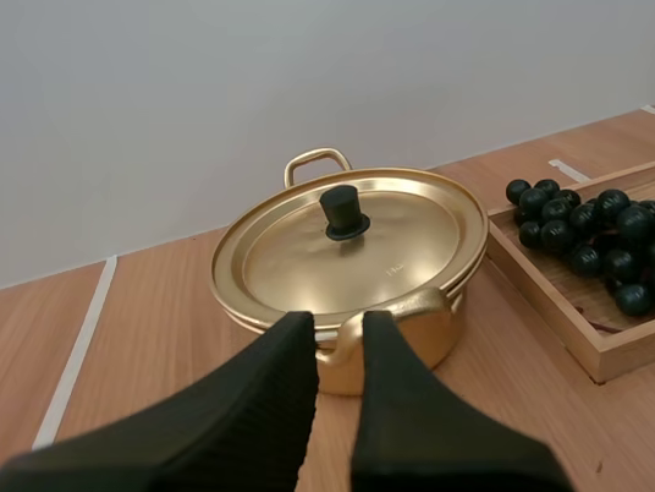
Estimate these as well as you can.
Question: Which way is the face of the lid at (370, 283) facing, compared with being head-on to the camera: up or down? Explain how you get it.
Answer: Normal (right, down, forward): [-0.21, -0.82, -0.53]
Result: up

